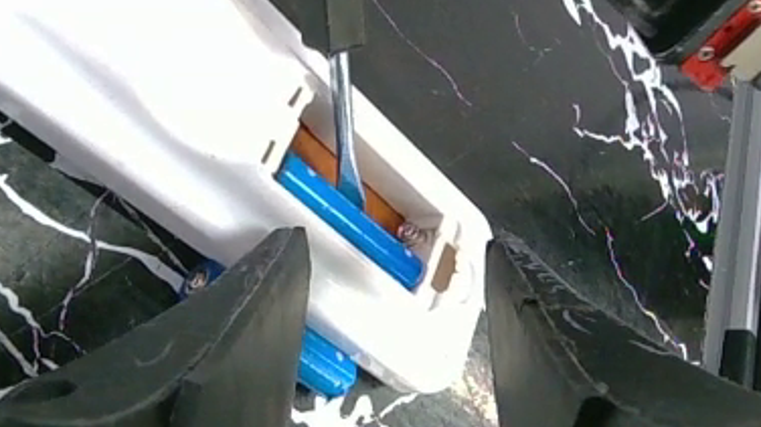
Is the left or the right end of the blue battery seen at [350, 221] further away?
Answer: the right end
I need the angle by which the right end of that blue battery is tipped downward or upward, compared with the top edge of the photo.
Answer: downward by 39°
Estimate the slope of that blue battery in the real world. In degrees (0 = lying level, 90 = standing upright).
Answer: 1°
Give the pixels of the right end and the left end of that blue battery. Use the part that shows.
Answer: [421, 279] and [280, 164]
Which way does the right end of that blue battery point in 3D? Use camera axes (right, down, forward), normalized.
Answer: (0.64, 0.54, 0.55)
